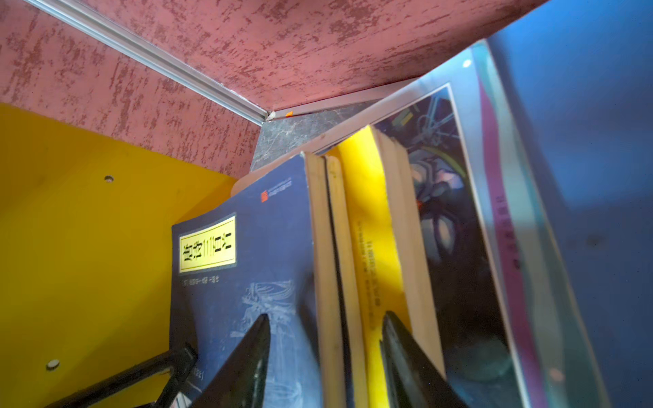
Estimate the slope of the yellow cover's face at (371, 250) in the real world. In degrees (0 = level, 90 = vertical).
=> 4°
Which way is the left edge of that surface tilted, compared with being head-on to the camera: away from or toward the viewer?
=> Away
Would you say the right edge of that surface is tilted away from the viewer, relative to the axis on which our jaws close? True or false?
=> False
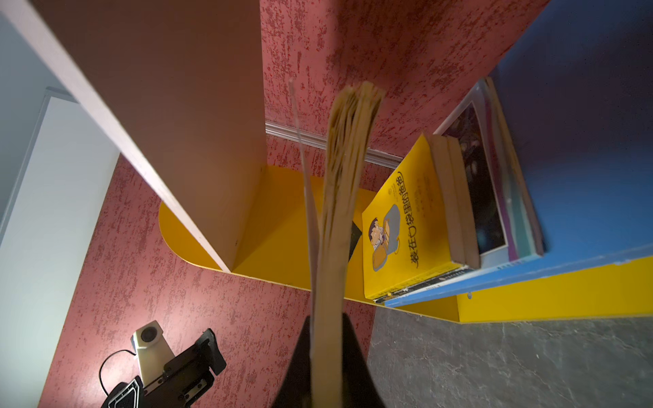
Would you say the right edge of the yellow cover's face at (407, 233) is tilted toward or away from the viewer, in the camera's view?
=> Toward
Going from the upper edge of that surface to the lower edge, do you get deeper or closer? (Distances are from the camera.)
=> Closer
